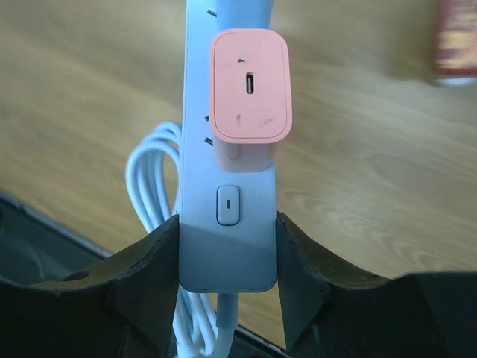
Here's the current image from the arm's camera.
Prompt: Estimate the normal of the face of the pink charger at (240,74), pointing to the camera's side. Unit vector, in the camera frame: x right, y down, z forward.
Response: [0.00, -0.27, -0.96]

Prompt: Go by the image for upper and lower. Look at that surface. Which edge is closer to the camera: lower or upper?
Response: Lower.

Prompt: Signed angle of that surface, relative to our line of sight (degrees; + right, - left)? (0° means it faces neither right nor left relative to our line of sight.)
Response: 0

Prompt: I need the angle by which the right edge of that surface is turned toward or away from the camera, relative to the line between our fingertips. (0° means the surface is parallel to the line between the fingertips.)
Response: Away by 1°.

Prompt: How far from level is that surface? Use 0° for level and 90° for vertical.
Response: 34°.

